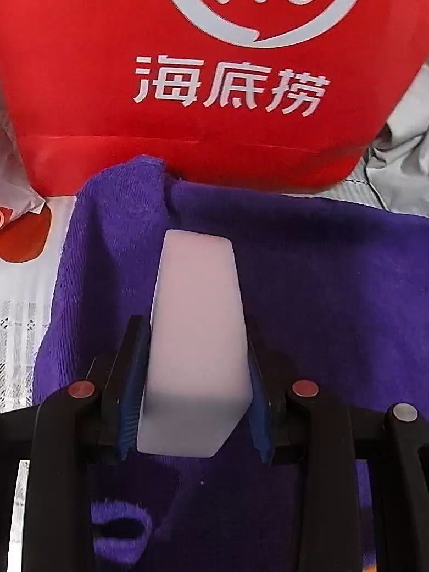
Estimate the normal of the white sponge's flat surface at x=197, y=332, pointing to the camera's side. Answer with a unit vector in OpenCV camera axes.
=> [0.16, -0.60, -0.78]
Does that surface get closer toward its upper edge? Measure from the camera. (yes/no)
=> No.
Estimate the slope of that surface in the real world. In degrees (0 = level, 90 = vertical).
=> 14°.
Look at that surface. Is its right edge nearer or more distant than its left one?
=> More distant.
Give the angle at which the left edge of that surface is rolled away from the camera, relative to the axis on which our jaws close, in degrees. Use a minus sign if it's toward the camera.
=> -6
